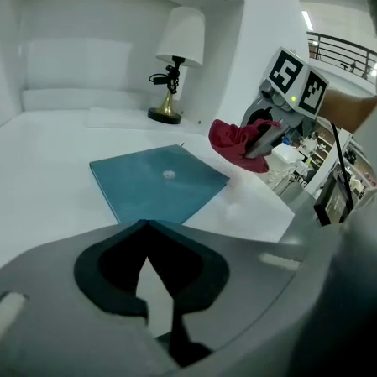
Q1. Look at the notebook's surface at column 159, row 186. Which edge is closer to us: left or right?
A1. left

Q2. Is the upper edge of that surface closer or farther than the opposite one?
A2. farther

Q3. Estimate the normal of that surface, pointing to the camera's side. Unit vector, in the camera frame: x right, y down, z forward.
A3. x=0.39, y=-0.68, z=-0.62

